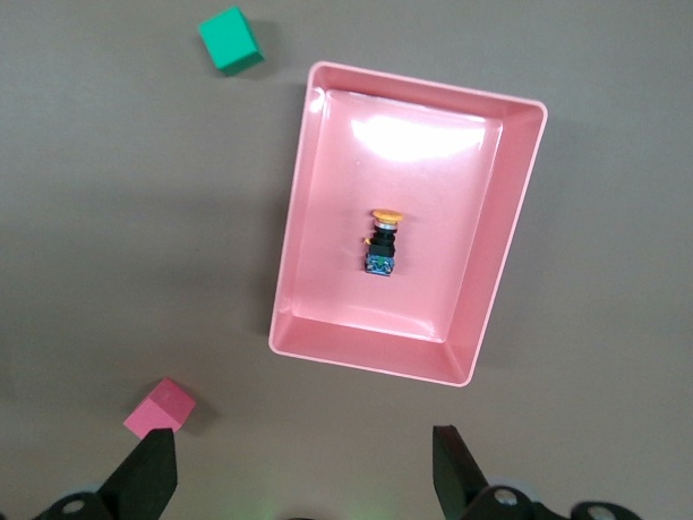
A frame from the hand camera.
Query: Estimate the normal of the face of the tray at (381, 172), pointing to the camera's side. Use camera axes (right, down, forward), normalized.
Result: (-0.04, 0.25, -0.97)
